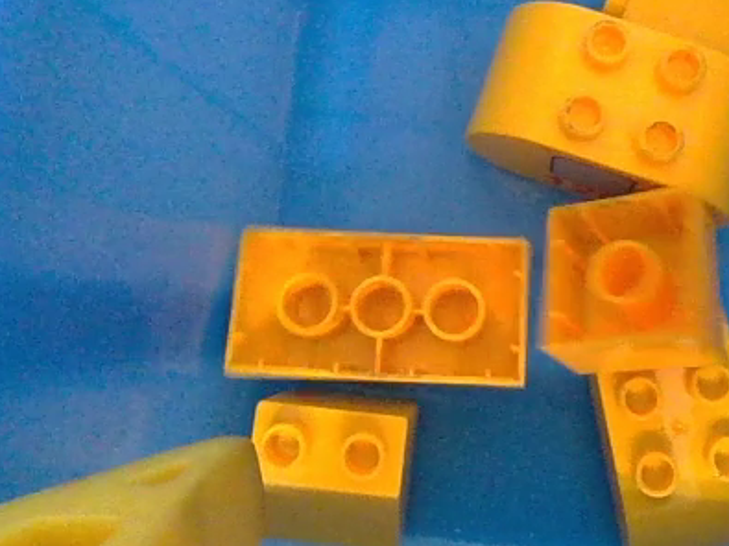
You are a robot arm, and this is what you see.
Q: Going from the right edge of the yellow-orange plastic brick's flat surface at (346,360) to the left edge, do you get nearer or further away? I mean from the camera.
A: further away
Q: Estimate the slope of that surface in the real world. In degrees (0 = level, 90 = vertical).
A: 5 deg
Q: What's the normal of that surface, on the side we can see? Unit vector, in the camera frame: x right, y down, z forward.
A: (-0.17, -0.13, -0.98)
